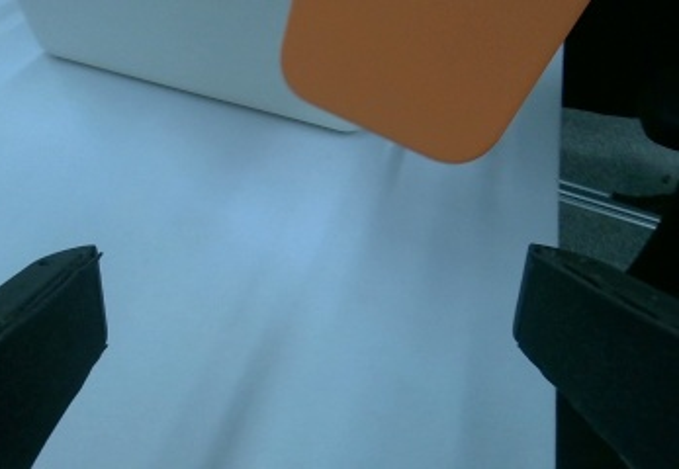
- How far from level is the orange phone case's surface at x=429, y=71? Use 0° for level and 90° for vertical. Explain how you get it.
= Normal (right, down, forward): (-0.33, 0.49, -0.80)
Up: (0.17, -0.60, -0.79)
Result: 73°
